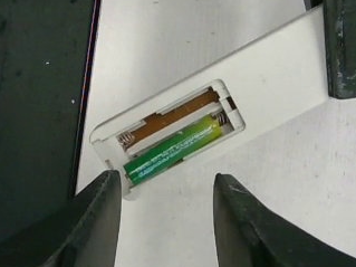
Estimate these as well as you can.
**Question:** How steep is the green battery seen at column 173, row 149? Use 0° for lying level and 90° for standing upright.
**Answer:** 10°.

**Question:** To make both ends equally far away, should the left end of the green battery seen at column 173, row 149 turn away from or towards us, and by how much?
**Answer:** Turn it 4° towards us.

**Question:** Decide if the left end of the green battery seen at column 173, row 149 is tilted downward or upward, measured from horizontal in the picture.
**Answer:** Down.

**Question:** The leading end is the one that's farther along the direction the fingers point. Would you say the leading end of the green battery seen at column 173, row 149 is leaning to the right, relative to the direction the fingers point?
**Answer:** Yep.

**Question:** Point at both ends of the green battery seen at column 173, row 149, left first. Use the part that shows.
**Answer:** column 128, row 177 and column 219, row 122

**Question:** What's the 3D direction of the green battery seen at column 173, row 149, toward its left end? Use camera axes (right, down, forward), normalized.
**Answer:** x=-0.86, y=0.51, z=0.04

